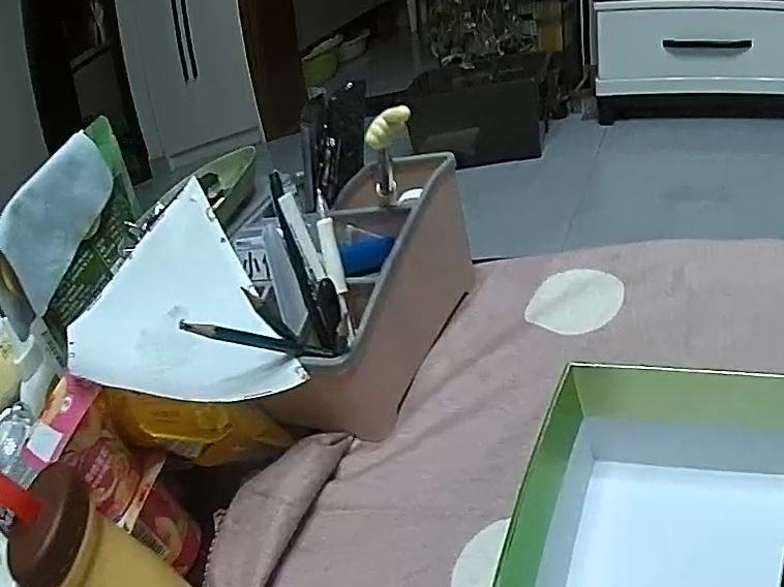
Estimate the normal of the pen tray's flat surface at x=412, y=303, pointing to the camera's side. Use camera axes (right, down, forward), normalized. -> [0.83, 0.07, -0.55]
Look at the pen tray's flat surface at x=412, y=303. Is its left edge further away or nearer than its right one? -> nearer
